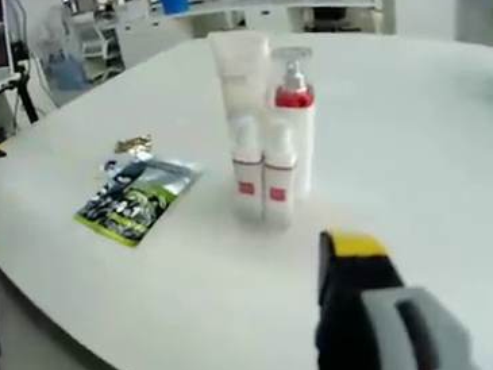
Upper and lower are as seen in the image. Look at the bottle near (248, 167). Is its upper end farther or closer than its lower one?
closer
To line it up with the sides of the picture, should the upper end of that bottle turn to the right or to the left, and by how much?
turn it 5° right
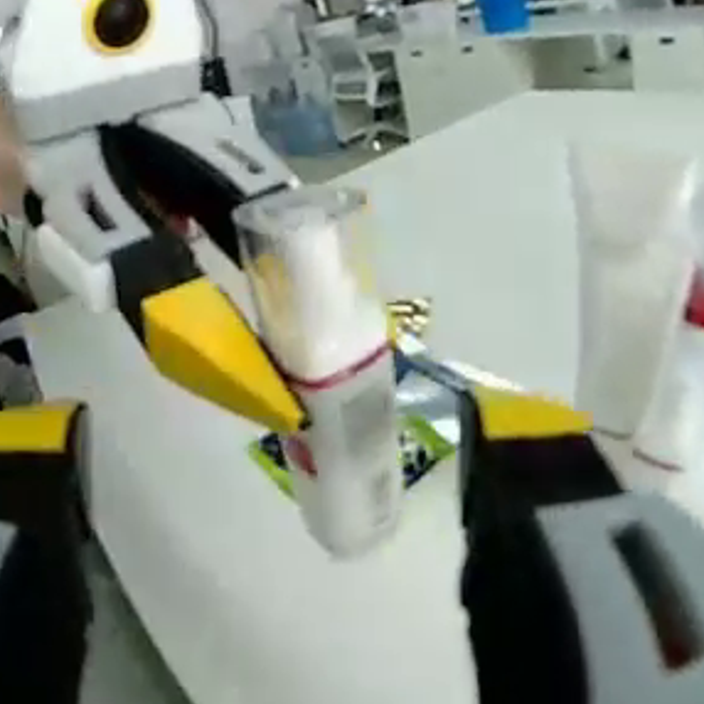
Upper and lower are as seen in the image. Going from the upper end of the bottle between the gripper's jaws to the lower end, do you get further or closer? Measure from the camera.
further
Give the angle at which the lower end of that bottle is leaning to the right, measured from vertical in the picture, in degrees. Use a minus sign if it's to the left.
12
